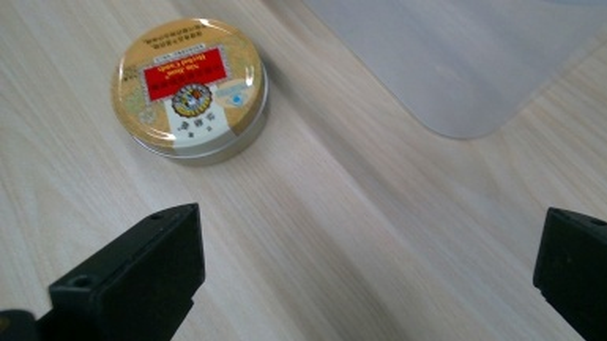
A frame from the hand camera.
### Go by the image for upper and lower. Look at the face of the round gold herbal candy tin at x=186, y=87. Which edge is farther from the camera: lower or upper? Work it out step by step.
Normal (right, down, forward): x=-0.09, y=-0.35, z=-0.93
Result: upper

